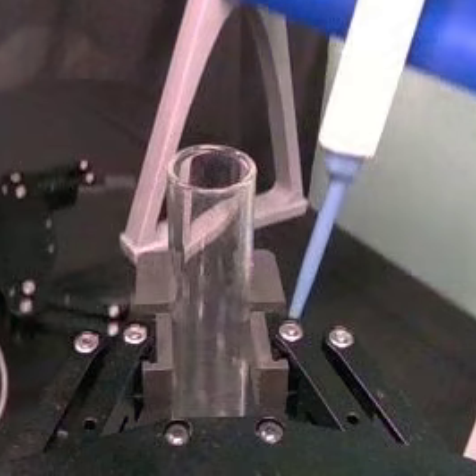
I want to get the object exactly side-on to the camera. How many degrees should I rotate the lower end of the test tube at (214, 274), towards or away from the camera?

turn it 30 deg towards the camera

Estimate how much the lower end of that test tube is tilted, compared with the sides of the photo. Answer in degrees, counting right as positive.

-2

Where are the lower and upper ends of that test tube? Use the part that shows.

(209, 417) and (218, 145)

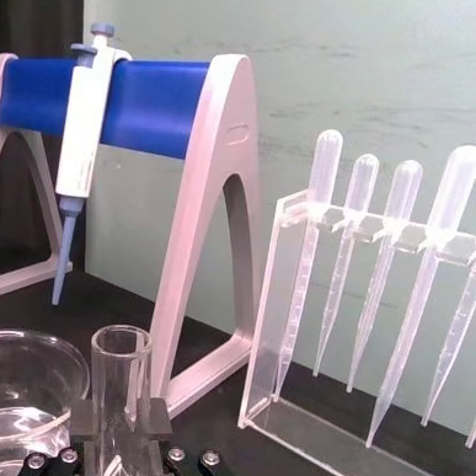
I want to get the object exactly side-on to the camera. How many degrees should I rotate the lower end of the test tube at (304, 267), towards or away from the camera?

turn it 24 deg towards the camera

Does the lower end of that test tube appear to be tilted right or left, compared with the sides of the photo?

left

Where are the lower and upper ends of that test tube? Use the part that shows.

(276, 399) and (332, 129)

